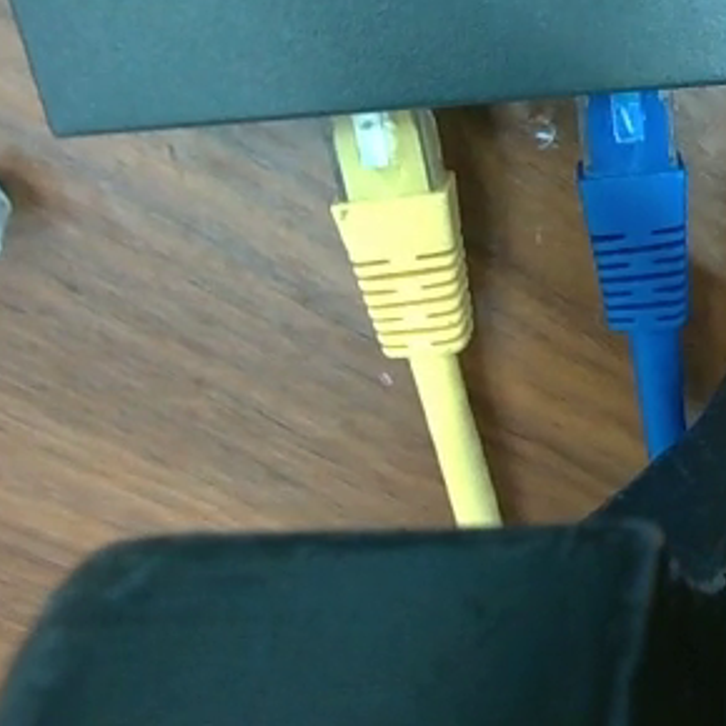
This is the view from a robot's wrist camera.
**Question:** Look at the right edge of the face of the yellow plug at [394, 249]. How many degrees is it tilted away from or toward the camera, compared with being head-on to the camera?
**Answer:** toward by 5°

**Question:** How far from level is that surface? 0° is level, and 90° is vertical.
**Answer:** 6°

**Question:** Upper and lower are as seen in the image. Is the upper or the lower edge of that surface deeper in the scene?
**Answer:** lower

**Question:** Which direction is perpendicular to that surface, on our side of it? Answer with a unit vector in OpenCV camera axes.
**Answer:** x=-0.09, y=0.50, z=-0.86

